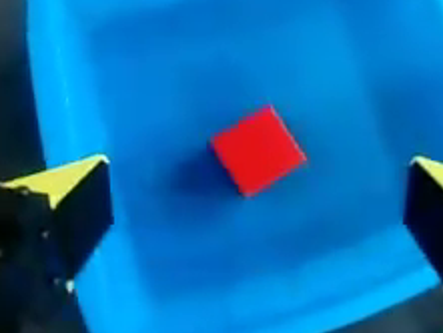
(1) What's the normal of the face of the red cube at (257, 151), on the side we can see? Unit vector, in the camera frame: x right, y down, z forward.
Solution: [0.07, -0.02, -1.00]
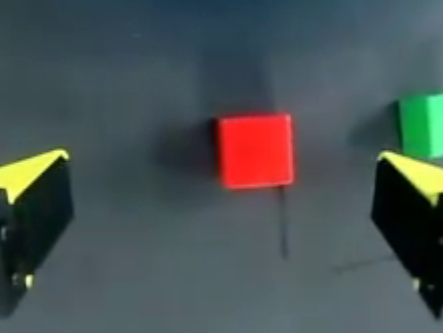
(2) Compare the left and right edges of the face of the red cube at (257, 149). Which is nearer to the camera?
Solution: the left edge
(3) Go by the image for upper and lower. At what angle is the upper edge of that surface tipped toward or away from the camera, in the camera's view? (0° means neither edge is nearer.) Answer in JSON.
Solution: {"direction": "toward", "degrees": 6}
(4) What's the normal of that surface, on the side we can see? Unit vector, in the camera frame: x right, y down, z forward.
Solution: [0.08, 0.15, -0.99]
